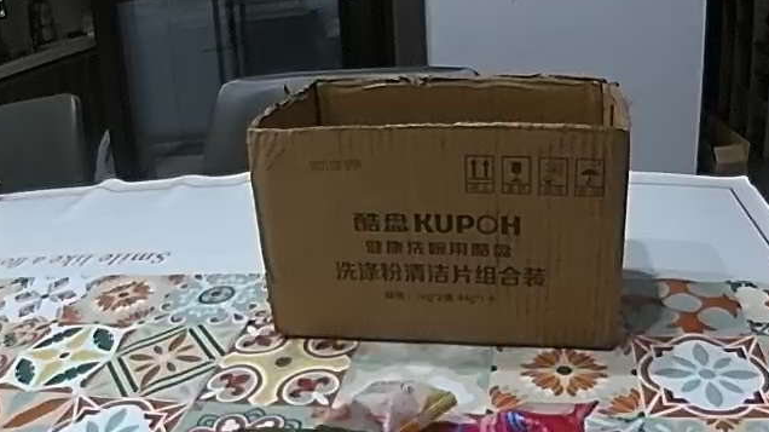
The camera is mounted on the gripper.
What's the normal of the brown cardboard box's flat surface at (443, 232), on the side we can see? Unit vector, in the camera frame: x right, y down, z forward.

x=-0.22, y=0.39, z=-0.89

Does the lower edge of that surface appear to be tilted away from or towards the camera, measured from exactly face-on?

away

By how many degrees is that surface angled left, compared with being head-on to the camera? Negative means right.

10

